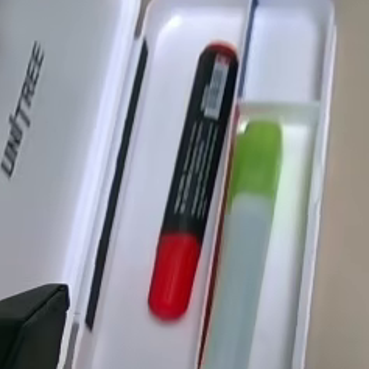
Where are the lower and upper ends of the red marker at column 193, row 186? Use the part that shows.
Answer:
column 164, row 320 and column 224, row 44
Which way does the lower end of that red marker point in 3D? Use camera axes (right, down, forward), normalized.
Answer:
(-0.20, 0.89, -0.41)
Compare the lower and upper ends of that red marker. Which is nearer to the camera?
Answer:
the lower end
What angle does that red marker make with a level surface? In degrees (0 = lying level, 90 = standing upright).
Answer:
1 degree
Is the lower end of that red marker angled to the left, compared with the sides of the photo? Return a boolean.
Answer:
true
